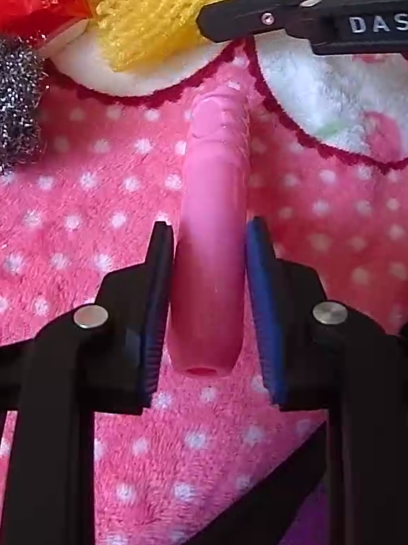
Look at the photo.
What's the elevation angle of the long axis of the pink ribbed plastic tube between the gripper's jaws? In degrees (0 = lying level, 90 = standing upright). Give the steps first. Ends: upper (x=219, y=86); lower (x=201, y=376)
Axis, lower to upper (right, down, forward): x=0.06, y=-0.89, z=0.45
Up: x=0.19, y=-0.26, z=-0.95
Result: 10°
